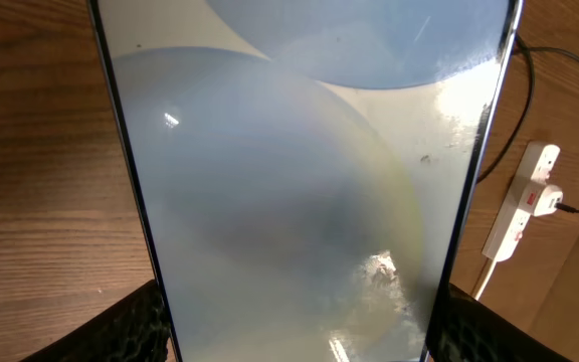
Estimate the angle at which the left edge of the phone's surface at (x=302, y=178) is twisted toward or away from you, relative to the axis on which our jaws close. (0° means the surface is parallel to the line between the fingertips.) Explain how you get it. Normal (right, down, forward): x=-0.09, y=0.41, z=-0.91
Line between the fingertips: x=1.00, y=0.01, z=-0.05
Result: 2° away from me
